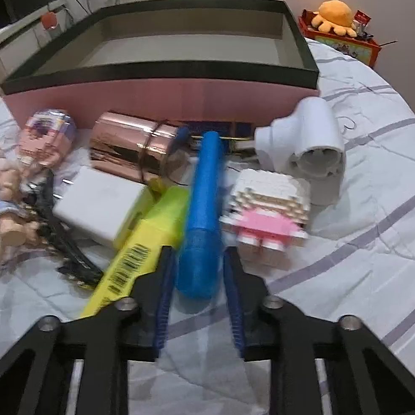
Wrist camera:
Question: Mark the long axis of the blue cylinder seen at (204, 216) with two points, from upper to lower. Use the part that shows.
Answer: (212, 131) and (196, 302)

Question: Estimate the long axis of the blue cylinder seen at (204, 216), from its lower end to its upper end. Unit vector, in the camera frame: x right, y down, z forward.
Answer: x=0.07, y=-0.82, z=0.57

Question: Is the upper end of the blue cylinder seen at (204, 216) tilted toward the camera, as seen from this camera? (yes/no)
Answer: no

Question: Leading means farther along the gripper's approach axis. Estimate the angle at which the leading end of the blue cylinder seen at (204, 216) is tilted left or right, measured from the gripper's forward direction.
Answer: 7 degrees right

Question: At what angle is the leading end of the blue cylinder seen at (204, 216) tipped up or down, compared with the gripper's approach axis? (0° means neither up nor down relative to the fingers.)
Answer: 37 degrees up

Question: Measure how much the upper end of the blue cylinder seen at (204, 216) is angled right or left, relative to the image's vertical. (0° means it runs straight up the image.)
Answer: 5 degrees right

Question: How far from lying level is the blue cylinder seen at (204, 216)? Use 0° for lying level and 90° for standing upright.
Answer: 2 degrees

